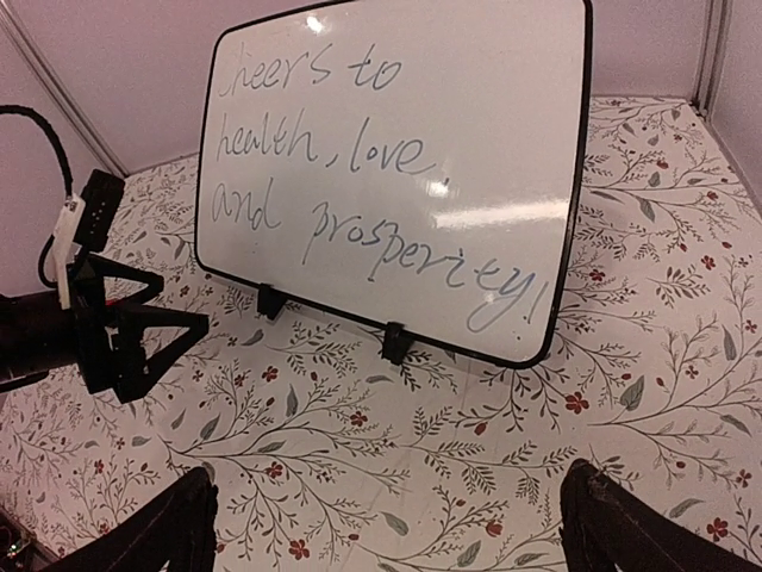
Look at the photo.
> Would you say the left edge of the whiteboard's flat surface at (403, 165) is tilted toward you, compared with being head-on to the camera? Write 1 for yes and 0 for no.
0
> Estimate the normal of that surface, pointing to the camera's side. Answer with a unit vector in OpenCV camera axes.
(-0.51, 0.15, -0.84)
